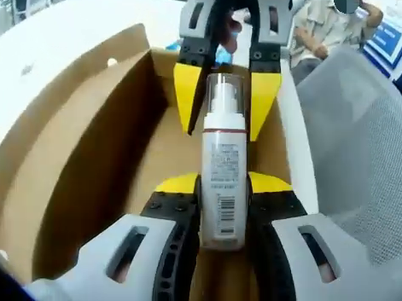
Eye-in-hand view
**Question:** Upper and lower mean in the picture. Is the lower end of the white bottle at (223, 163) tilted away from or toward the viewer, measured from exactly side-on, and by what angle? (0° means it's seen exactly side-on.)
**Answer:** Toward by 4 deg

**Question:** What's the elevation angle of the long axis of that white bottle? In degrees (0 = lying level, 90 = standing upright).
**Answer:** 25 deg

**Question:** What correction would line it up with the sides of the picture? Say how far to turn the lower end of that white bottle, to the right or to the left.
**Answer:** 0 deg

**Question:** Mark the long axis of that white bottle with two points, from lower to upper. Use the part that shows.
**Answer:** (223, 250) and (224, 73)

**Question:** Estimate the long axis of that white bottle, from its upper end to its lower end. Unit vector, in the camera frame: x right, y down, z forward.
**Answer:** [-0.04, 0.99, -0.12]

